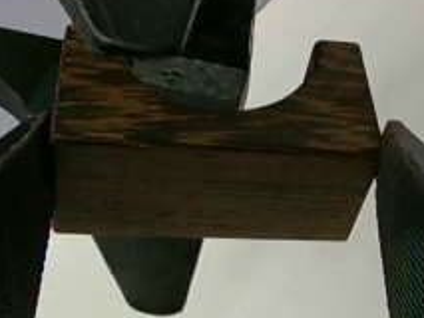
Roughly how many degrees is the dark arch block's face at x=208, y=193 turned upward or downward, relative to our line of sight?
53° down
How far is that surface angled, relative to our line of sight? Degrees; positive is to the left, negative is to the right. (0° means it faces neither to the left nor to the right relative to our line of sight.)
-4
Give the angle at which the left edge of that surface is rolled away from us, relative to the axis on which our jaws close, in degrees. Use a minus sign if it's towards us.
-5
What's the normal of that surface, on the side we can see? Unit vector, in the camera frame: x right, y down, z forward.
(0.05, 0.78, -0.63)
